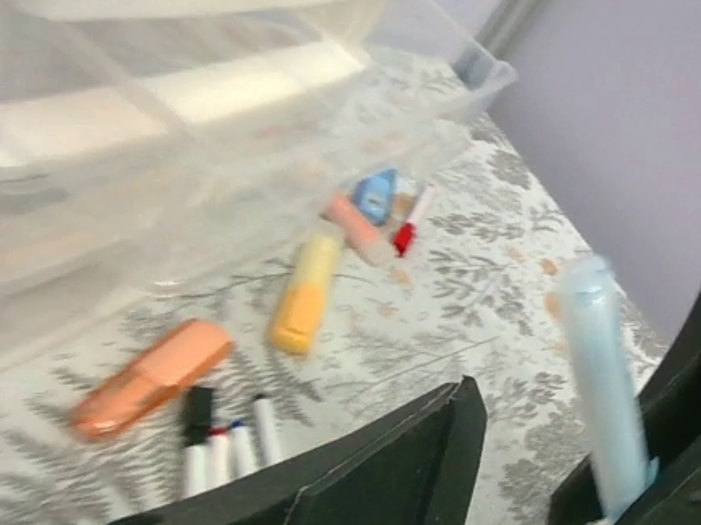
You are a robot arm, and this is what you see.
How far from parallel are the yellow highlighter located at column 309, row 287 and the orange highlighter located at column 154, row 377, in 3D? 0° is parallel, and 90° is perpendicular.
23 deg
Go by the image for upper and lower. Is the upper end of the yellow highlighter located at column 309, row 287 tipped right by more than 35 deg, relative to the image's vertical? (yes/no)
no
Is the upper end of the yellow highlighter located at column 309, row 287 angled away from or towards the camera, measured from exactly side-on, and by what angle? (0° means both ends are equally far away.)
away from the camera by 49 deg
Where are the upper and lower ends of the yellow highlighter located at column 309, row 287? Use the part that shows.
column 330, row 224 and column 288, row 351
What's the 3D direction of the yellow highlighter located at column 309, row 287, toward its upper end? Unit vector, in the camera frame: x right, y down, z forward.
x=0.16, y=-0.61, z=0.78
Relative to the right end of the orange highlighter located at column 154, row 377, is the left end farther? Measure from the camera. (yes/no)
no
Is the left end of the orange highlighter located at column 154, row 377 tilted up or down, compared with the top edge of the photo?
down
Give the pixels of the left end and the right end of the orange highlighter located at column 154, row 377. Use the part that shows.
column 79, row 433 and column 221, row 328
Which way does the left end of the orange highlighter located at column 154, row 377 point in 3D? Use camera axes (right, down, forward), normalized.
x=-0.52, y=0.46, z=-0.72
